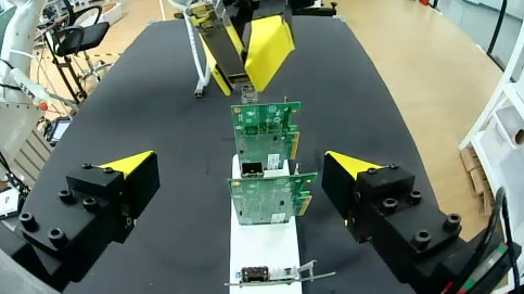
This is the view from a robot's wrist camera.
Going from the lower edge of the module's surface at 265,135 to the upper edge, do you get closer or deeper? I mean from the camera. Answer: closer
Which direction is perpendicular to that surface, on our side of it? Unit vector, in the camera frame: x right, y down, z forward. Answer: [0.05, 0.80, -0.59]
